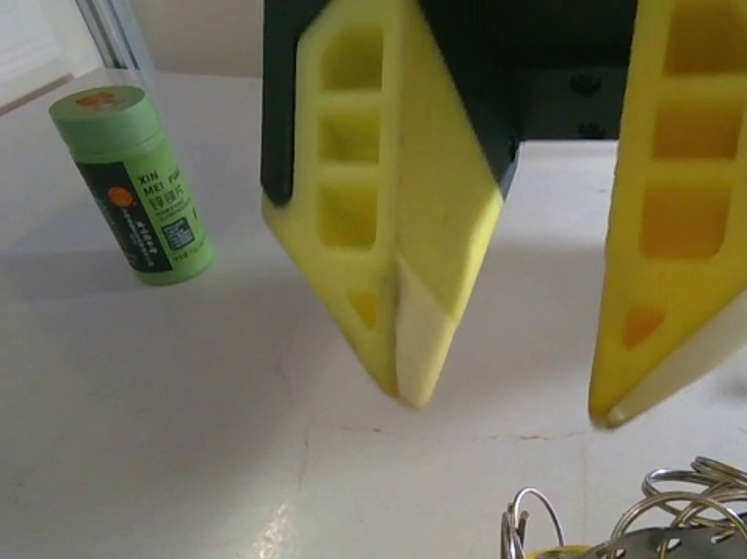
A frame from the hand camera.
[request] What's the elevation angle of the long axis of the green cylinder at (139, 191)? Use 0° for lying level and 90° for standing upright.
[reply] 89°.
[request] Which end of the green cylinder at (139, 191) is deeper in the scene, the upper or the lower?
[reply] Lower.
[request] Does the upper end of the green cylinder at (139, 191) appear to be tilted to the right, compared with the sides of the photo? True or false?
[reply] False.
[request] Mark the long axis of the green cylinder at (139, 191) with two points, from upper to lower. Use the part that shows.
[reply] (92, 89) and (179, 282)
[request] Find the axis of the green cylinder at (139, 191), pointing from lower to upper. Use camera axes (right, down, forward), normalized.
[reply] (-0.14, -0.82, -0.56)
